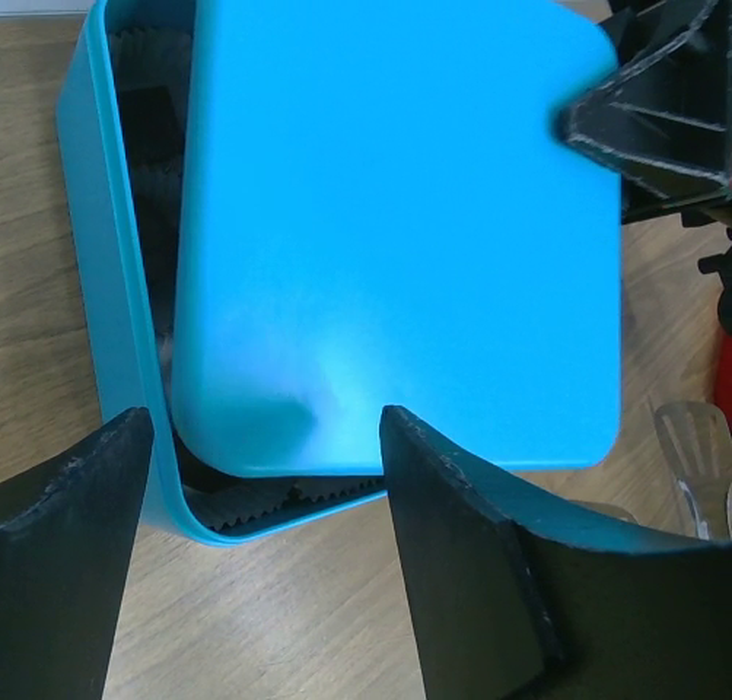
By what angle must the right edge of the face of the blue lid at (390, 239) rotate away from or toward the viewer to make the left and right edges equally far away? Turn it 38 degrees toward the viewer.
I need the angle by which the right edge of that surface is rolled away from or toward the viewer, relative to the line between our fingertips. 25 degrees away from the viewer.
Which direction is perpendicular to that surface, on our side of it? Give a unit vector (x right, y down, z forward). [0.57, -0.06, -0.82]
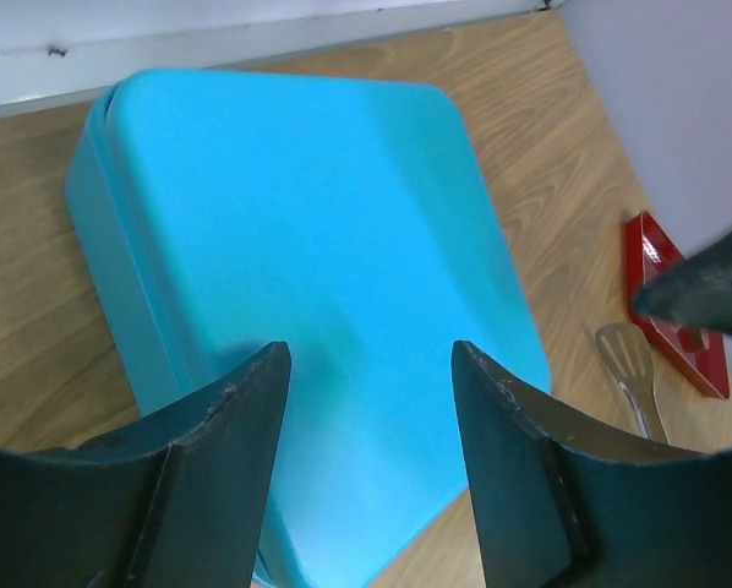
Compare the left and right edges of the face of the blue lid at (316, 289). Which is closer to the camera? The left edge.
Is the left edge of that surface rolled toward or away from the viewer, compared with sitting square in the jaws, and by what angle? 38 degrees toward the viewer.
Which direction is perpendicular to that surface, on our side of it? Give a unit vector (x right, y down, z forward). [0.61, -0.25, -0.75]
